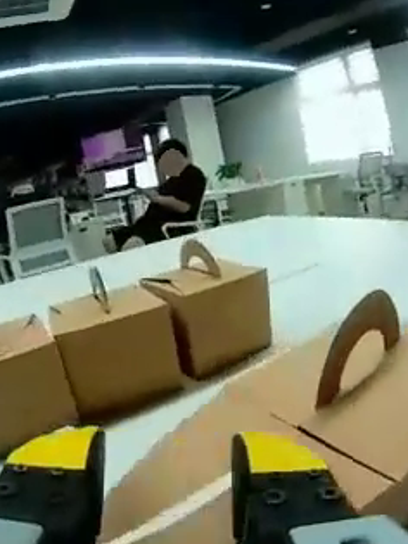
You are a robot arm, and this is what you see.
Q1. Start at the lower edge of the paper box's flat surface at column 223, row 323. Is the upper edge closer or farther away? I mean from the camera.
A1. Closer

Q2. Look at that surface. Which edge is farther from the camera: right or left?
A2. Right

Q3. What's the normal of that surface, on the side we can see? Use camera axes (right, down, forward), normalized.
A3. (0.54, 0.14, -0.83)

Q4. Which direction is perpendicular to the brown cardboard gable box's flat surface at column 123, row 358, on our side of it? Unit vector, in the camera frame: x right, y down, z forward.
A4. (0.47, 0.15, -0.87)

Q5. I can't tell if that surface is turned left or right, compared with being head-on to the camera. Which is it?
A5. Right

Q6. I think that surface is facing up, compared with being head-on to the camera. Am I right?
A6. Nope

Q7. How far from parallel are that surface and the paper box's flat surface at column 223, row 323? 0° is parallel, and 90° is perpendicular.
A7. 4 degrees

